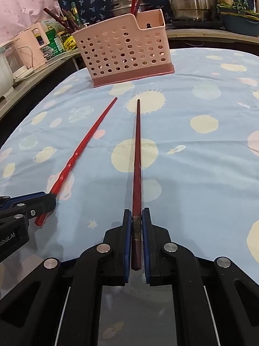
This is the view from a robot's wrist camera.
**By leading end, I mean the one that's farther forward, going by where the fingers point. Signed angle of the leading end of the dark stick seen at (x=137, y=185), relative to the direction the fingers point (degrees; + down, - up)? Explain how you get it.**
Ends: upper (x=138, y=99); lower (x=136, y=270)
Axis, lower to upper (right, down, forward): (0.04, -0.73, 0.68)
Fingers: (0.04, -0.26, 0.97)
Result: -32

